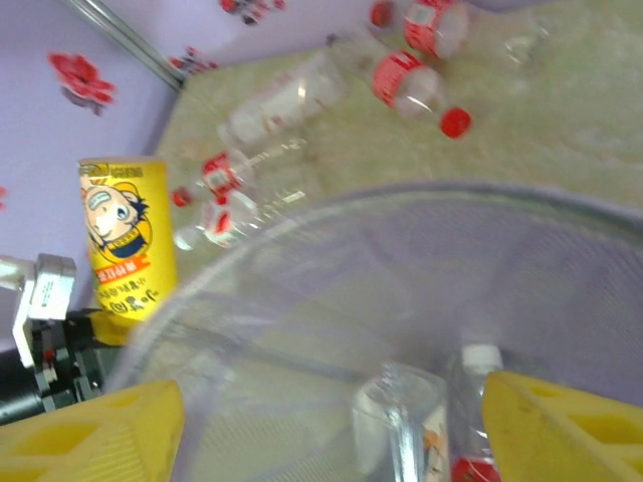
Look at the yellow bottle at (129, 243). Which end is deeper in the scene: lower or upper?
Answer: Lower
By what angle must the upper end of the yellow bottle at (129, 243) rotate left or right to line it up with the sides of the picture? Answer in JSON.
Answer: {"turn": "right", "degrees": 5}
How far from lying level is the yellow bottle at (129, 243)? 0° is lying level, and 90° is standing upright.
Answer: 31°
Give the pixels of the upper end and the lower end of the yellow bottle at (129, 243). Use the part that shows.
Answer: (123, 158) and (136, 327)
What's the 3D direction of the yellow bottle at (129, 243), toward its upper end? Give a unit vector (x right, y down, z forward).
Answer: x=0.05, y=-0.97, z=-0.26
